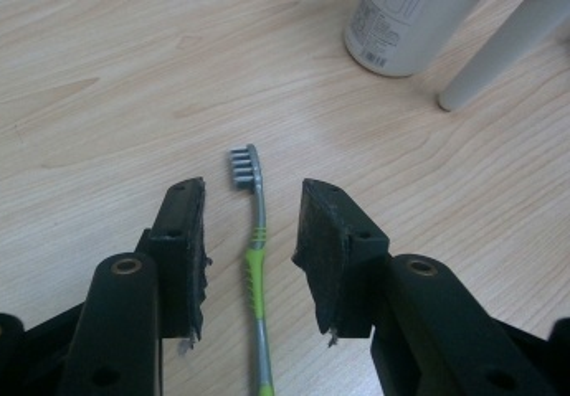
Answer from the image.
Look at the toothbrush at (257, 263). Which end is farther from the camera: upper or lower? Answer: the upper end
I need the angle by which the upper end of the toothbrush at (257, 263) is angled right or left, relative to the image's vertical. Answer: 3 degrees left
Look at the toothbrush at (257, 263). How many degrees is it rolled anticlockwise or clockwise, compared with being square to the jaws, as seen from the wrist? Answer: 0 degrees
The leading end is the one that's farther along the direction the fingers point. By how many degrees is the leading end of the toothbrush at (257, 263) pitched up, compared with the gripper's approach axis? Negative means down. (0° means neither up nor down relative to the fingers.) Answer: 47
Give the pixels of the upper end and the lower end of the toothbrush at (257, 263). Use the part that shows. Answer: (251, 145) and (263, 395)
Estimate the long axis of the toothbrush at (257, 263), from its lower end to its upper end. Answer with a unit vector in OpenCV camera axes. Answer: [-0.08, -0.90, 0.42]
